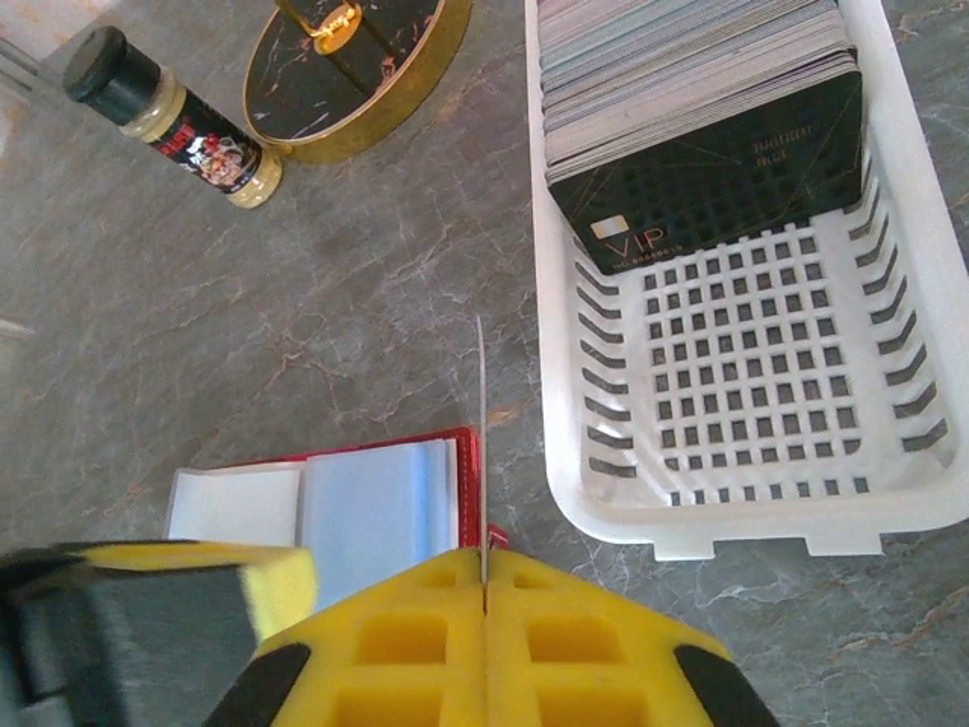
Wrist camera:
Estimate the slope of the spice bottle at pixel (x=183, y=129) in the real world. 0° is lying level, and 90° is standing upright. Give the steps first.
Ends: right (x=273, y=191); left (x=74, y=54)
Axis, left to right (right, down, forward): [0.52, 0.33, 0.79]
Up: [-0.49, -0.30, -0.82]
Result: 87 degrees
